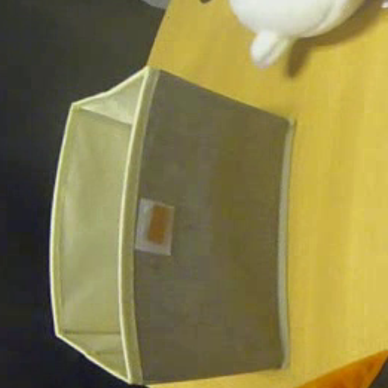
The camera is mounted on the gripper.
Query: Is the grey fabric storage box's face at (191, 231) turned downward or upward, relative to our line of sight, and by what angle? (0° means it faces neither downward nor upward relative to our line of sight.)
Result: 0 degrees.
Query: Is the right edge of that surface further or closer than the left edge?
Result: Further.
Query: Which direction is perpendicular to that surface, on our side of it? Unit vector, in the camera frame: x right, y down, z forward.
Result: [0.58, -0.05, -0.81]
